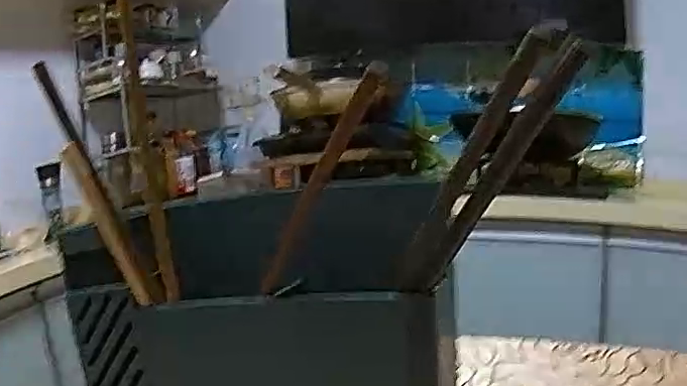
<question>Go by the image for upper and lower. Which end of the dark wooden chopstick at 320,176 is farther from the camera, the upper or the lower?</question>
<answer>lower</answer>
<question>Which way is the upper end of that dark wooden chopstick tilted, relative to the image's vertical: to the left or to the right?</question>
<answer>right</answer>
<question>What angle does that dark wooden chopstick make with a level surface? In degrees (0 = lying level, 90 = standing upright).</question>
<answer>50°</answer>
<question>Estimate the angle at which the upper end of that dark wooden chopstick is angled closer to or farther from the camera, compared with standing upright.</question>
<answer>closer by 30°</answer>
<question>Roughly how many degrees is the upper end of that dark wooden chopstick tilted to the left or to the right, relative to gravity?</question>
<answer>right by 30°</answer>
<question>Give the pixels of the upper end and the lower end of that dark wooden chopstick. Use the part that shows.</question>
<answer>382,63 and 263,293</answer>
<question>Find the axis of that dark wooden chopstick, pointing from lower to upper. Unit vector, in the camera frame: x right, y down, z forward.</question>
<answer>[0.41, -0.79, -0.46]</answer>
